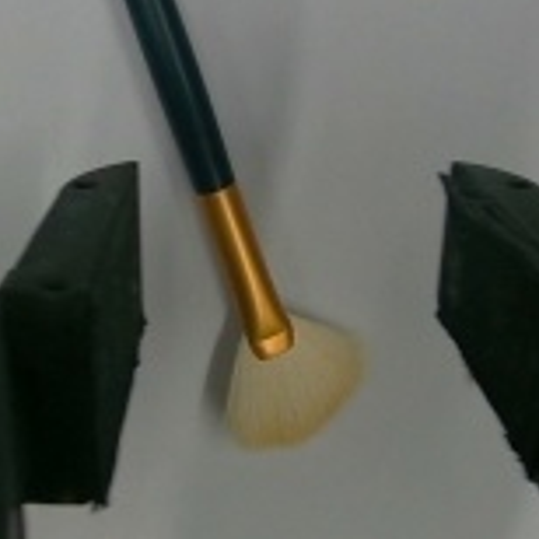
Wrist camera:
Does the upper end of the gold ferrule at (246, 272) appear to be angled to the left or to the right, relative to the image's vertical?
left

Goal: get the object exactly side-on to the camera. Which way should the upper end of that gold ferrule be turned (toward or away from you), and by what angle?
turn it away from me by 25 degrees

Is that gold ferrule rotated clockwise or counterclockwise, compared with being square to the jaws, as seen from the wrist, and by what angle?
CCW by 19 degrees

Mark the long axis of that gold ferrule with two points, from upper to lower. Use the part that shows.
(217, 191) and (276, 355)

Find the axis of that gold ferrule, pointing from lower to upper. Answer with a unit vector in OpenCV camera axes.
[-0.30, -0.86, -0.42]

